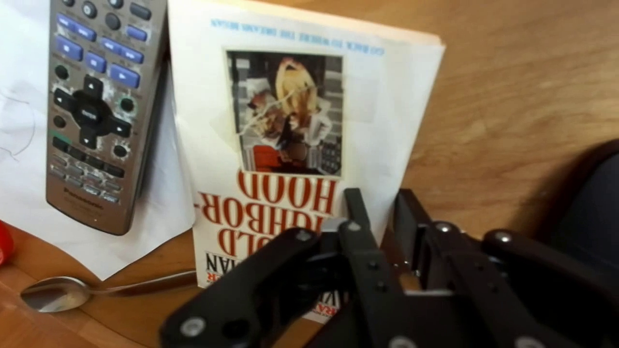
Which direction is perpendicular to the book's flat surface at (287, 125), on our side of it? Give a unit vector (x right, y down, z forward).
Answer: (-0.22, 0.55, -0.81)
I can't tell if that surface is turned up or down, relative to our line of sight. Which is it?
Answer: Down.
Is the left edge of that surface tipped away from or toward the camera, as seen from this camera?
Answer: Away.
